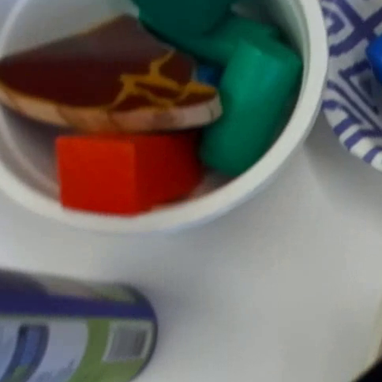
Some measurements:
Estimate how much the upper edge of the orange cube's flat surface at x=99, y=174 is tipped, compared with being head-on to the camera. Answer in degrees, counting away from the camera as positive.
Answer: -13
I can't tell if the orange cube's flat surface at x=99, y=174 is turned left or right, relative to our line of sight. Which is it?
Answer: Left.
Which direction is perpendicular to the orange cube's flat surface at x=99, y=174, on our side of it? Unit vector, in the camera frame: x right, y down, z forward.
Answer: [-0.38, 0.22, -0.90]
